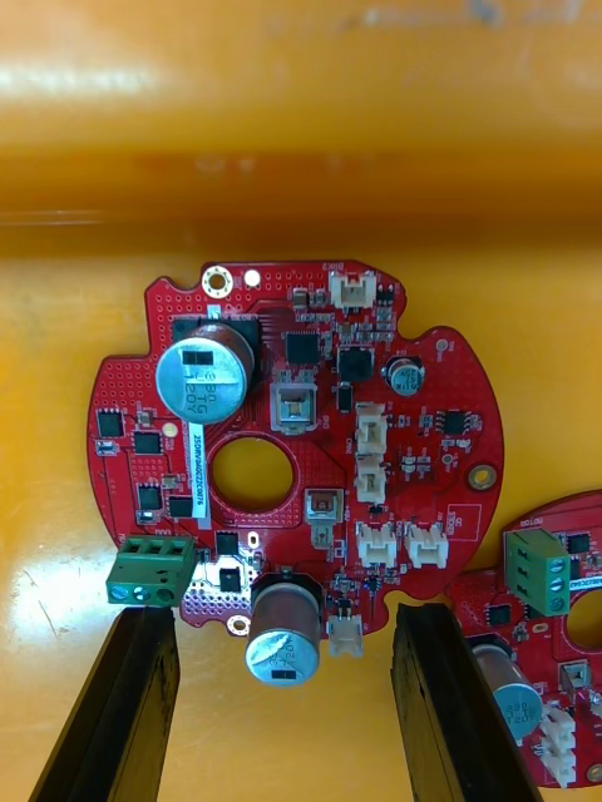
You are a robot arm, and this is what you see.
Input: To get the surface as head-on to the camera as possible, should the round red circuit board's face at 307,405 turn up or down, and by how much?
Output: Turn it 20° up
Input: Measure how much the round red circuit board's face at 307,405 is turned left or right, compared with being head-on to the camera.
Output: 2° left
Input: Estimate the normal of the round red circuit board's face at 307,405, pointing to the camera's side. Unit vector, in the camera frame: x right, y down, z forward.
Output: (-0.04, 0.33, -0.94)
